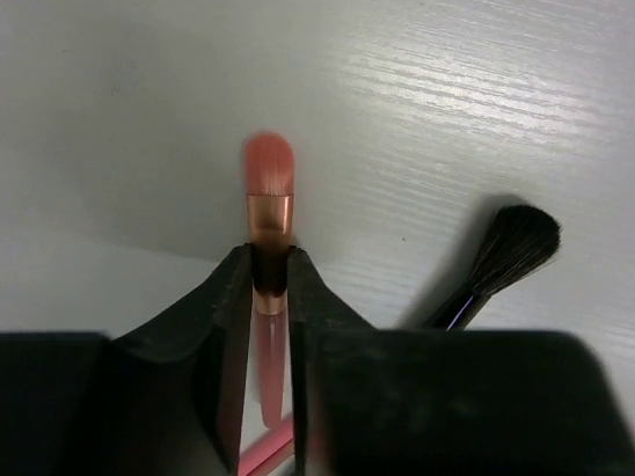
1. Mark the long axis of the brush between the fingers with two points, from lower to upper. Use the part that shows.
column 271, row 427 and column 270, row 133
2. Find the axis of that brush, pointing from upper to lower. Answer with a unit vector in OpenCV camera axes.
x=-0.04, y=0.87, z=0.48
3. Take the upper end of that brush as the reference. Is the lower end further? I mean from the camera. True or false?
true
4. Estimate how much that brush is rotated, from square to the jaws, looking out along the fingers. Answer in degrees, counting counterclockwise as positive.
-1
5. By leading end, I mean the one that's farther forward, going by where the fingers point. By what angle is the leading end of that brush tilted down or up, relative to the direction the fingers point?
64 degrees up
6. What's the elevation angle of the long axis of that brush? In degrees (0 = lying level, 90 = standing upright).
3 degrees
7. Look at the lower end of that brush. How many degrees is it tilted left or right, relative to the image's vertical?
0 degrees
